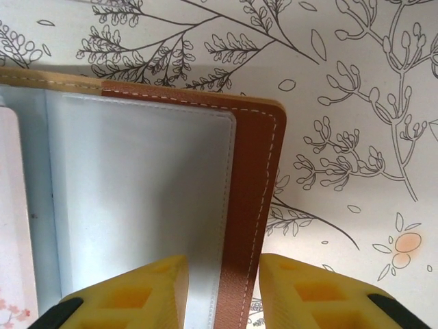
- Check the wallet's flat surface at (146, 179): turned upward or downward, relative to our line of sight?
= Downward.
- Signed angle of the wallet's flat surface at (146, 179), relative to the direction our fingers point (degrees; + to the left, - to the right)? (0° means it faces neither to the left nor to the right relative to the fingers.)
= 4
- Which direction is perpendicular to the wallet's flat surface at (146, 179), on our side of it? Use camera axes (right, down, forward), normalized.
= [-0.06, 0.34, -0.94]
